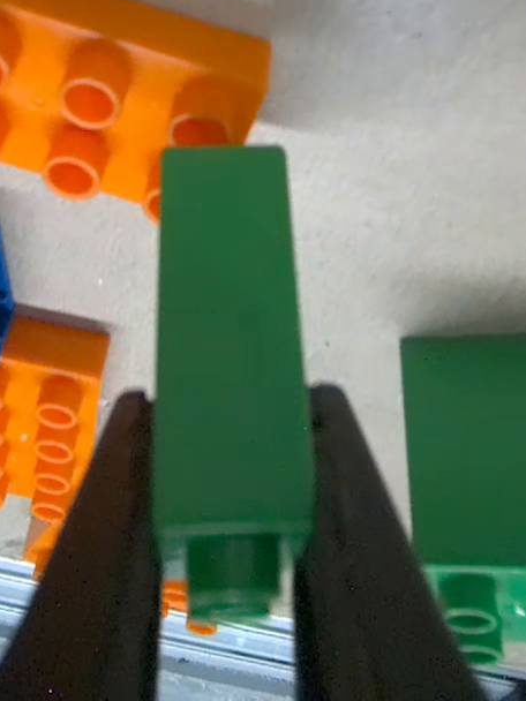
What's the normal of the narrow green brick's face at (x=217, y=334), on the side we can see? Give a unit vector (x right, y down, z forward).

x=0.09, y=-0.27, z=-0.96

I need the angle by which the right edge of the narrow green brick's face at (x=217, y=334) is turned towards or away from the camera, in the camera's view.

away by 2°

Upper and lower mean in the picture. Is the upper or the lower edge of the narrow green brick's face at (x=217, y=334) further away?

upper

